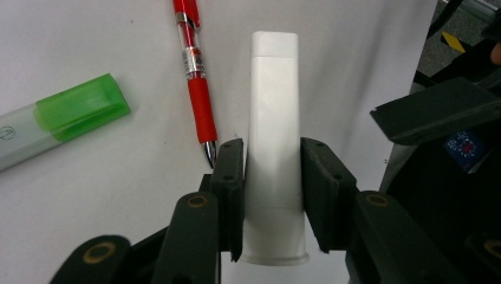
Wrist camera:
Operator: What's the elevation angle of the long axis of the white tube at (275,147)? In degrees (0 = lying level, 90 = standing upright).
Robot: 3°
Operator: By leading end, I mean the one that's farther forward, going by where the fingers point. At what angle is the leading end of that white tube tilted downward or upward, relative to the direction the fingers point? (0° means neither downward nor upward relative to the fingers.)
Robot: 62° upward
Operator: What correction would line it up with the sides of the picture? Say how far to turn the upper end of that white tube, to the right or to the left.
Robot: 0°
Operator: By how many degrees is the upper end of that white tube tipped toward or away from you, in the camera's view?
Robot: 11° away from me
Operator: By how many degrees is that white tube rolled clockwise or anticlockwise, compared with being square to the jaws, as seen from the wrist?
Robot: 1° clockwise
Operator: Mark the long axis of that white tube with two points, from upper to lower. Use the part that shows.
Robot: (275,32) and (274,265)
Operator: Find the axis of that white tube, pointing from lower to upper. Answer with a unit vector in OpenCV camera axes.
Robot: x=0.02, y=-0.98, z=0.18
